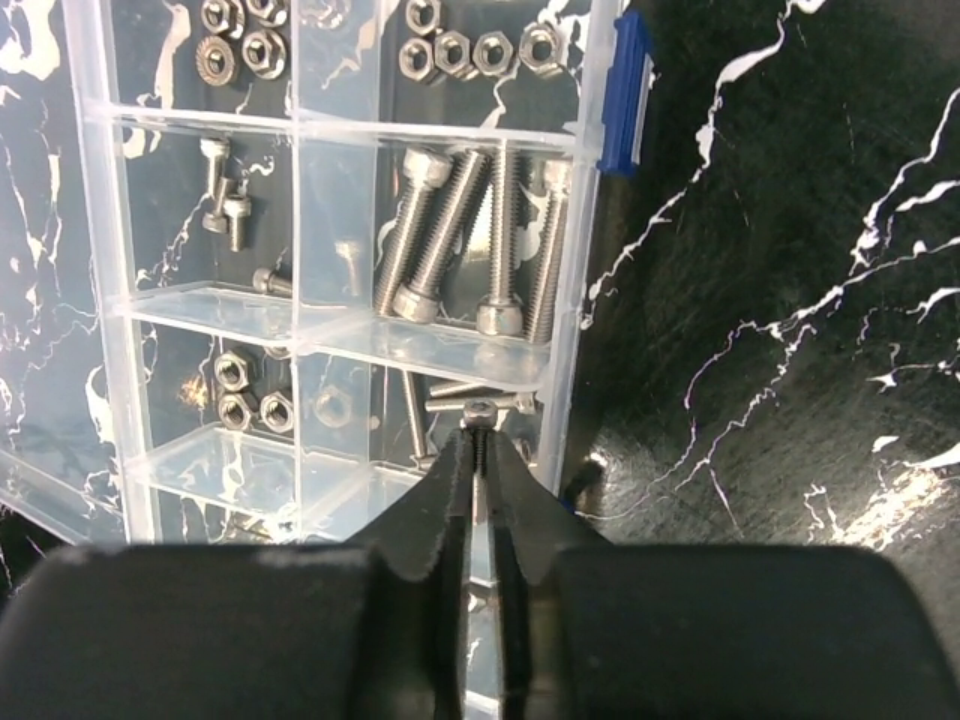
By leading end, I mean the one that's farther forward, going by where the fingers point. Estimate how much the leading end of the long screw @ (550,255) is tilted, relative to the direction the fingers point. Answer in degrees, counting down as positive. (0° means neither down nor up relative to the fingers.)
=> -60
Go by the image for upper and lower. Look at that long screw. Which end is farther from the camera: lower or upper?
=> Lower.
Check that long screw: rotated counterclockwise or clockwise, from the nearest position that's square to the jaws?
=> Clockwise.
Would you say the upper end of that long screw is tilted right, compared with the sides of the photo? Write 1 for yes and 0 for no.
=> 1
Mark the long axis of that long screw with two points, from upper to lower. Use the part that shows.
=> (564,161) and (537,344)
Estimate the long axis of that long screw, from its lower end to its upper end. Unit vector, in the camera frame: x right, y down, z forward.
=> x=0.11, y=-0.94, z=-0.32
